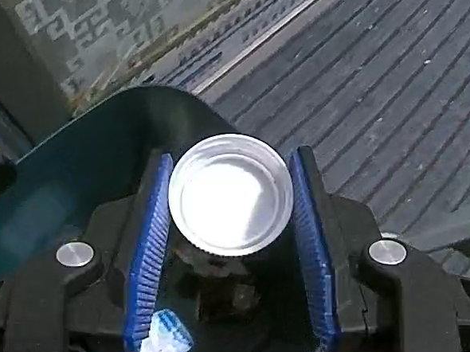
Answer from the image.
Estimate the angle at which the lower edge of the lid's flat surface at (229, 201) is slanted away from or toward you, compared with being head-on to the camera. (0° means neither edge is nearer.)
Toward me by 6°

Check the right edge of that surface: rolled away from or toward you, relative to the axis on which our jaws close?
Toward me

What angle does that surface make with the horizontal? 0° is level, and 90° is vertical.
11°

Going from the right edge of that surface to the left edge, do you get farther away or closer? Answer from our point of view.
Farther away

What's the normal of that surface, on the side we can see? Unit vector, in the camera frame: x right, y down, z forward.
x=-0.13, y=-0.16, z=-0.98

